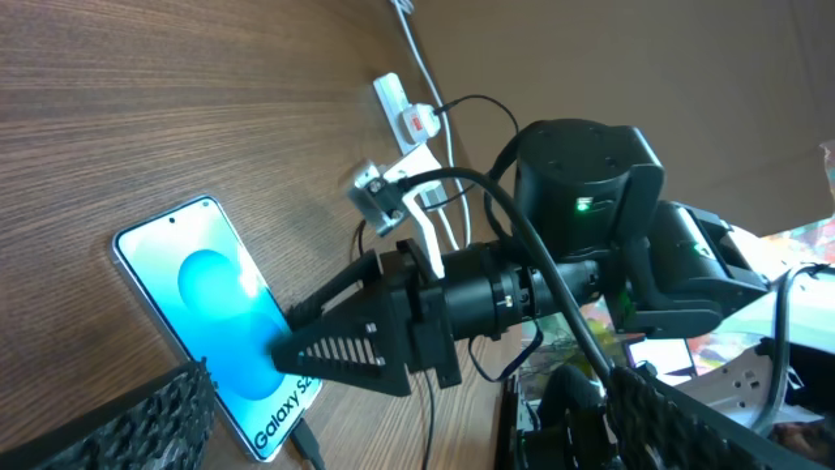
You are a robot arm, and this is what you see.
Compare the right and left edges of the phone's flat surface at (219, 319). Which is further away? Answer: right
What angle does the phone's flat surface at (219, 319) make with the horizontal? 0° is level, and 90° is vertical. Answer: 2°
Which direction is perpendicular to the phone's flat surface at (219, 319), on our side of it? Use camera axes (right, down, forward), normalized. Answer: x=0.86, y=-0.30, z=-0.41
